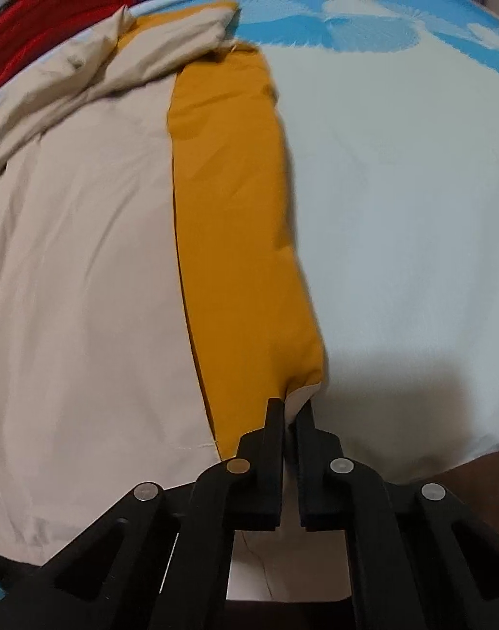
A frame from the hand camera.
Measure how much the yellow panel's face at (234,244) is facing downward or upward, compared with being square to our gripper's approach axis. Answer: upward by 24 degrees
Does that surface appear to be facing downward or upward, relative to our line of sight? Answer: upward
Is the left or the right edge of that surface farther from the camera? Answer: the left edge
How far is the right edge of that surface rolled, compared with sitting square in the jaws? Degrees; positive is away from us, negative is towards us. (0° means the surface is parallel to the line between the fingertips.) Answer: -7
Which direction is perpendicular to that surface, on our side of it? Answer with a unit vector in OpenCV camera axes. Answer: [-0.24, -0.21, -0.95]
